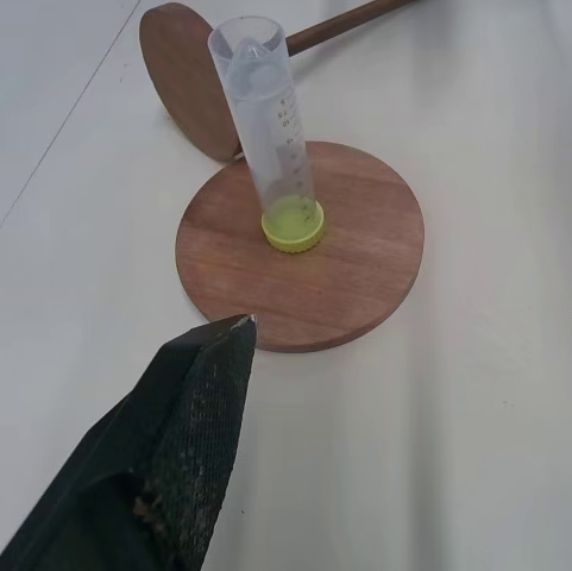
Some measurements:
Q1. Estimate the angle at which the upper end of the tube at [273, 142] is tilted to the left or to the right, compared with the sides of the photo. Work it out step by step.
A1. Ends: upper [243, 17]; lower [299, 250]
Result: 13 degrees to the left

